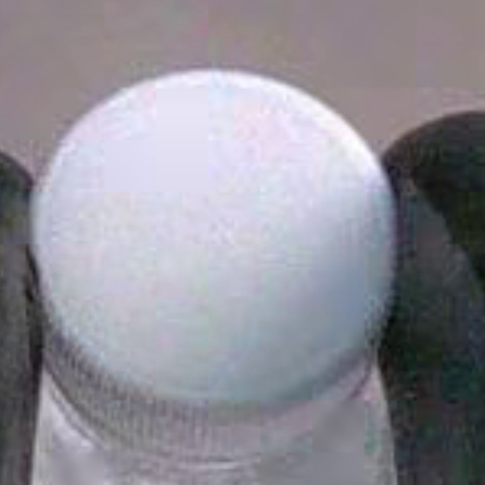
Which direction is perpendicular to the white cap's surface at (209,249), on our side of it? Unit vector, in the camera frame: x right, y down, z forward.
[0.02, -0.39, -0.92]
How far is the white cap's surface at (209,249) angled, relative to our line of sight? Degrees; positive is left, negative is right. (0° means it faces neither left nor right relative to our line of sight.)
0
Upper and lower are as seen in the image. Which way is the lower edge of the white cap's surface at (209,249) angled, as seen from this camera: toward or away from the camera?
toward
